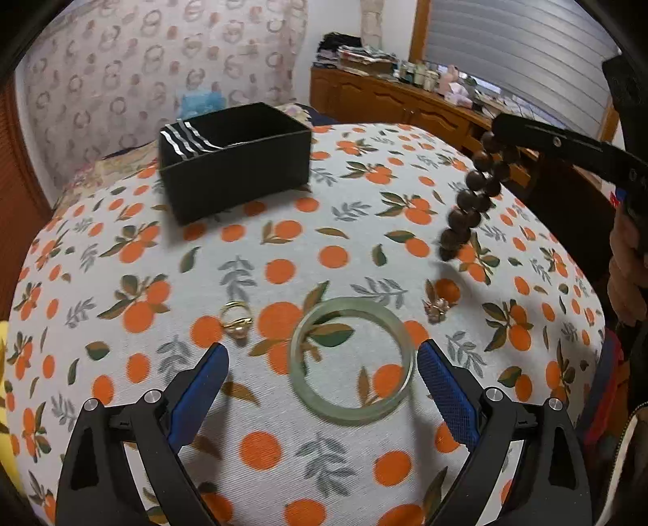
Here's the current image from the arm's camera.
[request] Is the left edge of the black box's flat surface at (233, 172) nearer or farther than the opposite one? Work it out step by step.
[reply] Normal (right, down, forward): [0.52, 0.70, -0.49]
Result: Nearer.
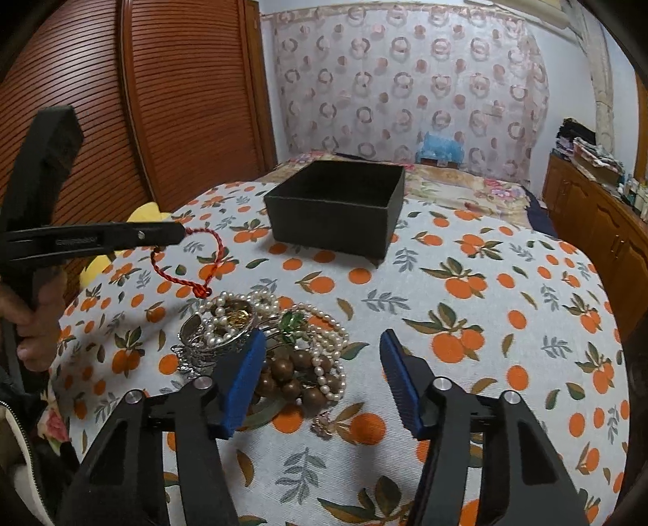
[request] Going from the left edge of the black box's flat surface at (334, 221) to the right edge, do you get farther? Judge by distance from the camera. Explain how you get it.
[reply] Normal (right, down, forward): [-0.39, 0.63, -0.67]
Result: No.
